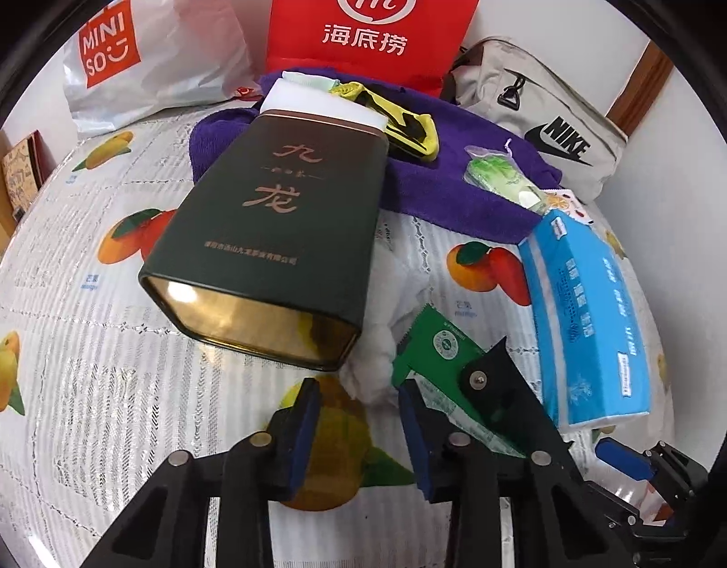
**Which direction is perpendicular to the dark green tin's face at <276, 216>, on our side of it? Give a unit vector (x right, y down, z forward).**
x=0.24, y=-0.50, z=-0.83

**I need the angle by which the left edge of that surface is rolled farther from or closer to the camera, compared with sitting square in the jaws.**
12° closer

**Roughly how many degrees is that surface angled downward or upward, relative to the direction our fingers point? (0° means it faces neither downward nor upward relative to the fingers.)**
40° up

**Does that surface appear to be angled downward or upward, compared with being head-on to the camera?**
up

